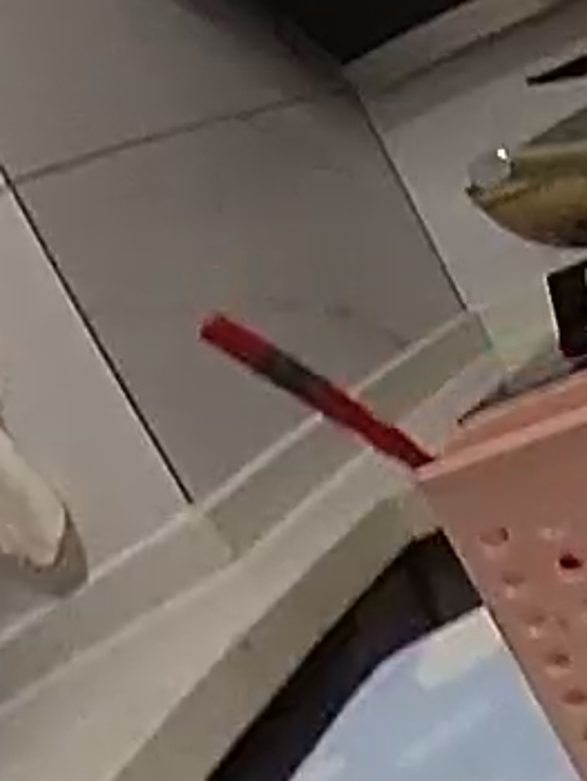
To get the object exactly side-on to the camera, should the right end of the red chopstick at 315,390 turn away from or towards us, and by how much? turn it towards us by 2°
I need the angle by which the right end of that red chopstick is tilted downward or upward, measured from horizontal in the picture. downward by 33°
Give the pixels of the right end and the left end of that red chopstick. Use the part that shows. 427,464 and 202,319
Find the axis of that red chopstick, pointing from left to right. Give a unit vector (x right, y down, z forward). (0.82, 0.57, 0.02)
